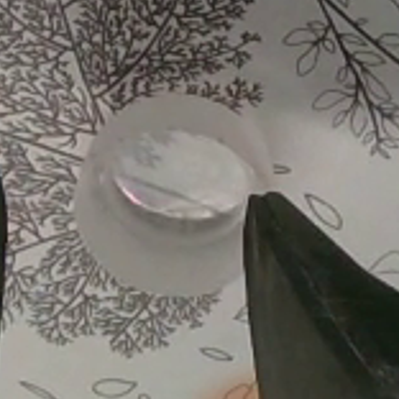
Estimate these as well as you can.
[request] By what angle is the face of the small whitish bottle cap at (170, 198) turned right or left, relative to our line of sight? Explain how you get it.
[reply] Normal (right, down, forward): x=-0.08, y=0.54, z=-0.84
Result: 7 degrees left
